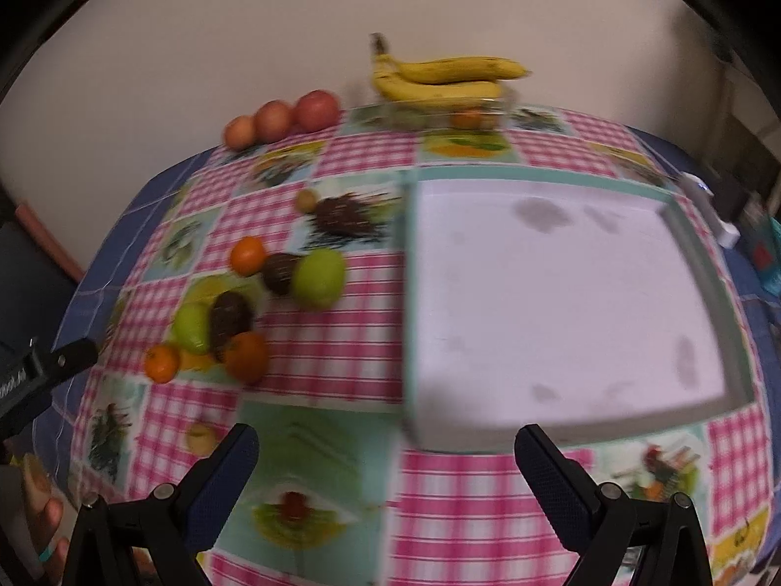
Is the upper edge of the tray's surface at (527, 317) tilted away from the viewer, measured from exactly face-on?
Yes.

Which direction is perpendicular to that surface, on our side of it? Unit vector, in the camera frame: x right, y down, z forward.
(-0.16, -0.56, -0.81)

